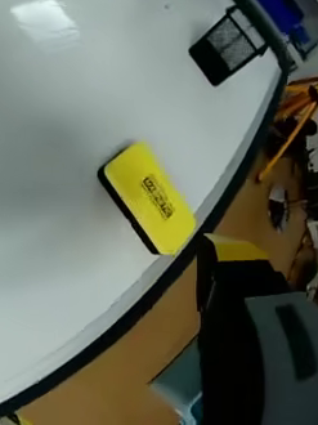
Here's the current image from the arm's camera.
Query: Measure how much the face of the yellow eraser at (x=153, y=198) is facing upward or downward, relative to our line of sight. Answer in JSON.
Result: {"direction": "up", "degrees": 7}
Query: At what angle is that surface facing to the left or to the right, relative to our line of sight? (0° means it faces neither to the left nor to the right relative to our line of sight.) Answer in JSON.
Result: {"direction": "right", "degrees": 31}
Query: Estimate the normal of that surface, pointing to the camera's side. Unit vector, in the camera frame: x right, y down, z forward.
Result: (0.53, -0.06, -0.84)
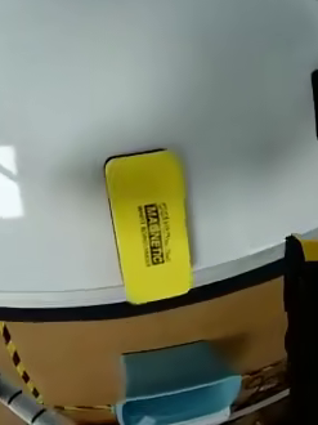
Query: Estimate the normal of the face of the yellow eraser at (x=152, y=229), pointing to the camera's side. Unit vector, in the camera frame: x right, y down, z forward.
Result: (0.18, 0.29, -0.94)
